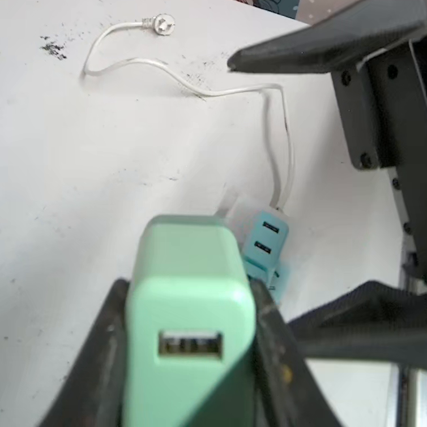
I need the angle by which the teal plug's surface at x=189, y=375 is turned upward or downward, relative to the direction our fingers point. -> 27 degrees upward.
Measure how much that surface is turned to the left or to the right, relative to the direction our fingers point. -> 2 degrees to the right.
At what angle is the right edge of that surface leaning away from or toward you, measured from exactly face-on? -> 4 degrees away from me.
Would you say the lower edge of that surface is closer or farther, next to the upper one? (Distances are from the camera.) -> Farther.
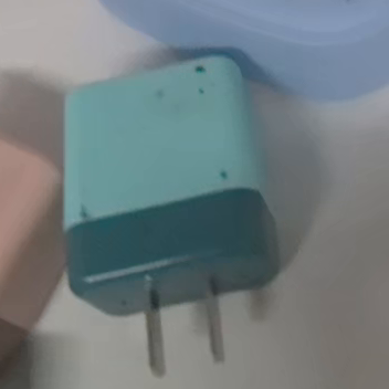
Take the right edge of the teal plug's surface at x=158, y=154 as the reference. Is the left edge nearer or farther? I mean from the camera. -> Farther.
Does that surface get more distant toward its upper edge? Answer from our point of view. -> Yes.
